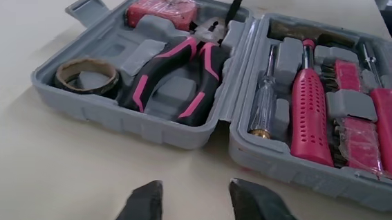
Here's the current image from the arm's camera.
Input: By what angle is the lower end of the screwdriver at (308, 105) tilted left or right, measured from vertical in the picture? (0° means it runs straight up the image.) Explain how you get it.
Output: Ends: lower (310, 167); upper (306, 39)
Result: 2 degrees right.
